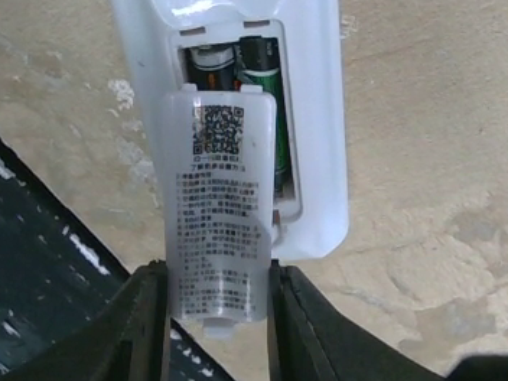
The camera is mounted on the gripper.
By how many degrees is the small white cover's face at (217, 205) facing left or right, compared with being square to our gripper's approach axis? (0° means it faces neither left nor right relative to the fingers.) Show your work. Normal (right, down, forward): (-0.02, 0.40, -0.91)
Fingers: (-0.03, -0.77, 0.64)
Result: 4 deg left
